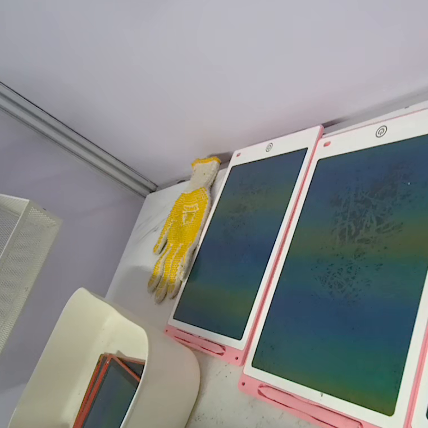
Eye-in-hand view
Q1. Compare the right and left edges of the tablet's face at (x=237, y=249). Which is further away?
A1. the left edge

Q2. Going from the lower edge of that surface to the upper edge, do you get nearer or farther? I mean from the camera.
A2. farther

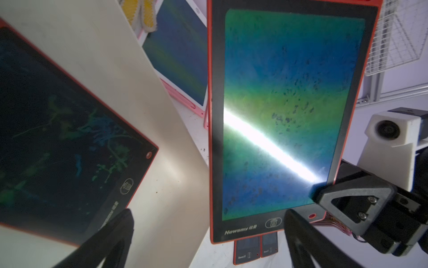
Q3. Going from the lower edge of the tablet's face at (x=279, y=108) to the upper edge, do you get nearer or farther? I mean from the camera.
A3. nearer

